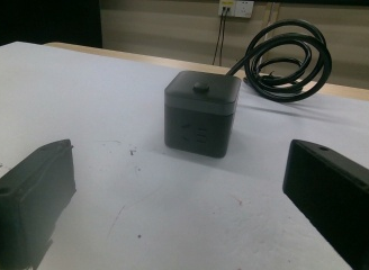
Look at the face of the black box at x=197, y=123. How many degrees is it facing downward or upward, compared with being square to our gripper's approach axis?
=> 17 degrees downward
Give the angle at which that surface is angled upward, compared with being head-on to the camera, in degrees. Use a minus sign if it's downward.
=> -30
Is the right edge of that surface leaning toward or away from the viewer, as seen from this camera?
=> toward the viewer
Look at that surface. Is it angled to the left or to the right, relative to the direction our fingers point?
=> to the left
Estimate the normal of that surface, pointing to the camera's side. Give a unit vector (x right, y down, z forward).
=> x=-0.27, y=0.53, z=-0.81
